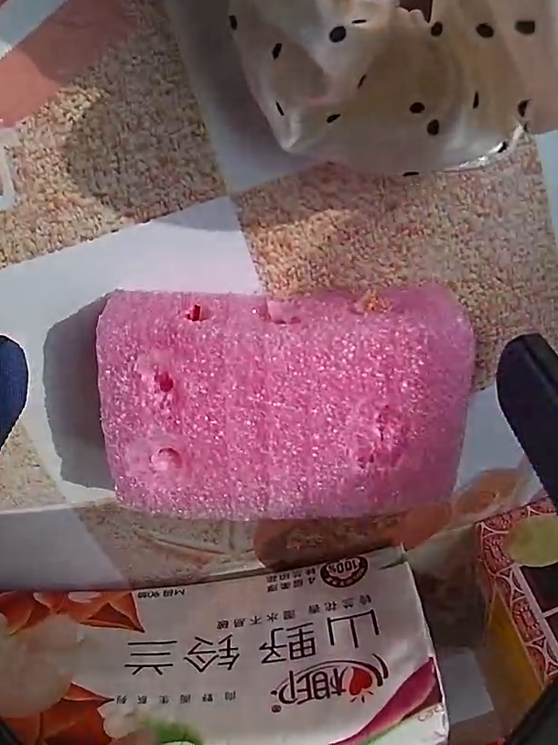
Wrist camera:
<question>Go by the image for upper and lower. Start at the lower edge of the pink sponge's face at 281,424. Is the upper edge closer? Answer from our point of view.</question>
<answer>yes</answer>
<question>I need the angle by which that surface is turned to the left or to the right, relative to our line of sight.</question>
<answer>right by 2 degrees</answer>
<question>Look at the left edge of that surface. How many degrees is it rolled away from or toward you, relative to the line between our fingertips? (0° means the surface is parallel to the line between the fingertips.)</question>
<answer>away by 1 degree</answer>
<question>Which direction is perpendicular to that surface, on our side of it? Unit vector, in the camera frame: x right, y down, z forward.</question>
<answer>[0.02, 0.45, -0.89]</answer>
